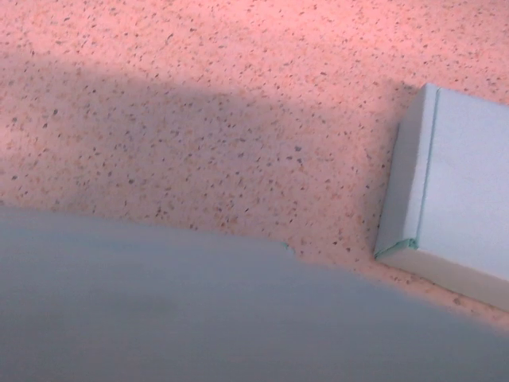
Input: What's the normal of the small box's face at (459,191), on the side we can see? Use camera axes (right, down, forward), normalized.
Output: [0.00, -0.39, -0.92]
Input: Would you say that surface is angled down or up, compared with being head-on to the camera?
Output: Up
